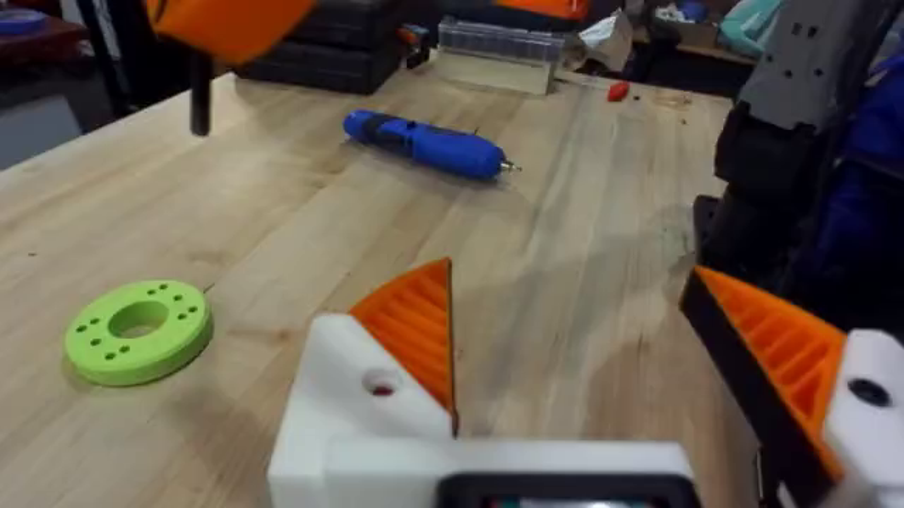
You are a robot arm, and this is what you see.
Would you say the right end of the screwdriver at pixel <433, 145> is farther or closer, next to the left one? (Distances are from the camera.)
Closer.
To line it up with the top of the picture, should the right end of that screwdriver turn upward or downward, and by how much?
Turn it up by 17°.
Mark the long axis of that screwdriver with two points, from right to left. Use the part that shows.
<519, 172> and <344, 118>
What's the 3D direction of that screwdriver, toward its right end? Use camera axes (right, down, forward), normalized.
x=0.87, y=0.34, z=-0.36
